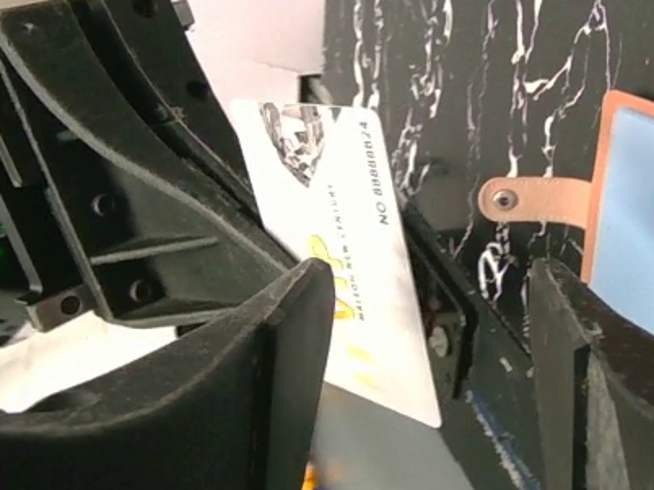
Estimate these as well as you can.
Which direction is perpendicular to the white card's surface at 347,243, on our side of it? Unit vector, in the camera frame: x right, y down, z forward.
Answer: [-0.72, 0.41, -0.55]
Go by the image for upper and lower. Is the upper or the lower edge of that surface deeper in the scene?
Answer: the lower edge
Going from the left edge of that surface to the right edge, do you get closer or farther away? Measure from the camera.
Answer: closer
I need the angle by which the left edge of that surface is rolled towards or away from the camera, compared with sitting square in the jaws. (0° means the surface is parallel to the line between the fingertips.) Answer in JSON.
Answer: {"direction": "away", "degrees": 38}
